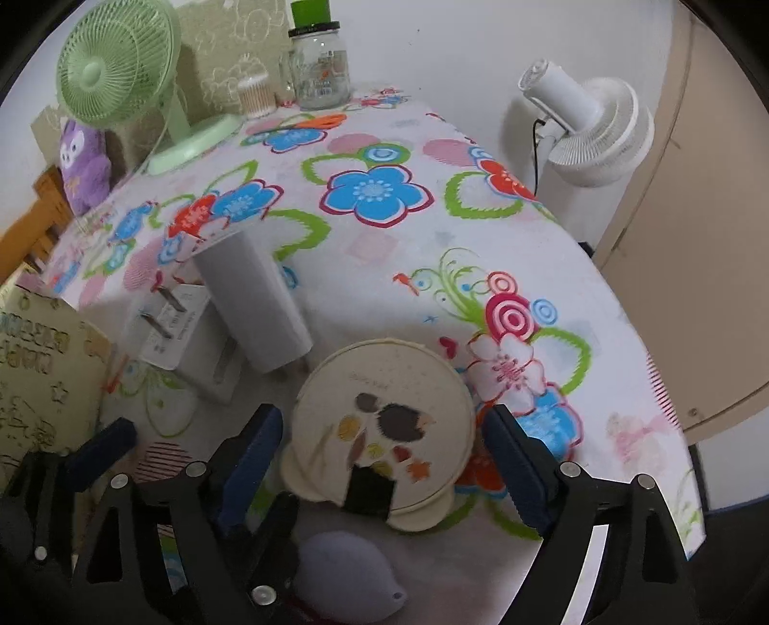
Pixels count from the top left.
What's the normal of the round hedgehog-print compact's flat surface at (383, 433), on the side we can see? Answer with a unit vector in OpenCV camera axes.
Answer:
(-0.03, -0.58, -0.82)
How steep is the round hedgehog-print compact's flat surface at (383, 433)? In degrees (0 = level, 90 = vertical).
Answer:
2 deg
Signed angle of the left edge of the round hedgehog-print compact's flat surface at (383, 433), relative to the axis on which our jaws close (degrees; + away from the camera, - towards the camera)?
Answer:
2
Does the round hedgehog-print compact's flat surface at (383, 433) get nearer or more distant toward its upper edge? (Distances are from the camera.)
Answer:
more distant
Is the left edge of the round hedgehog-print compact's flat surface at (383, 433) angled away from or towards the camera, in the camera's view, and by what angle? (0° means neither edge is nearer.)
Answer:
2 deg away
